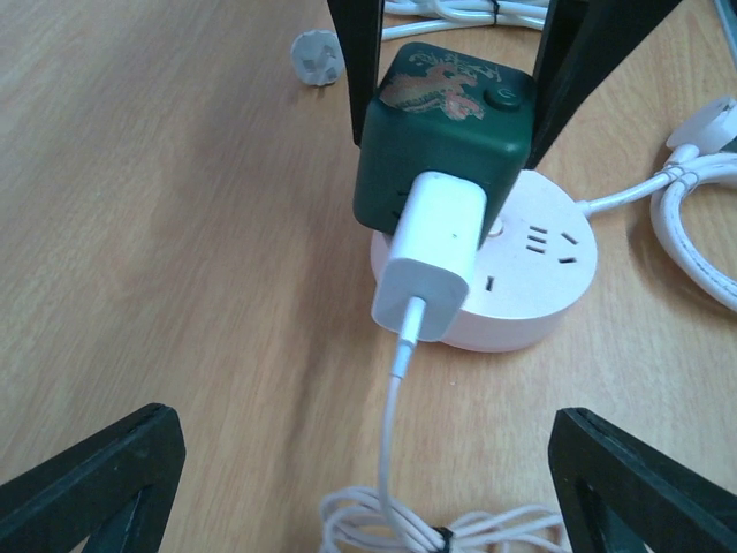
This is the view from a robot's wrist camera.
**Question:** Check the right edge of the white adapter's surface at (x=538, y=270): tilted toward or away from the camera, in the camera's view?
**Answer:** Away

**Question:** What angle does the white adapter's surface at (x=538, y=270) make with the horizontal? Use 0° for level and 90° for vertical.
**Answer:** 7°

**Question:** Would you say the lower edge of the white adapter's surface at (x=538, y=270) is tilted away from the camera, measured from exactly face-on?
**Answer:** No

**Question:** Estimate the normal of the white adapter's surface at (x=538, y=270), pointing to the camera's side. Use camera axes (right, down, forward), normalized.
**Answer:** x=0.10, y=-0.54, z=-0.83

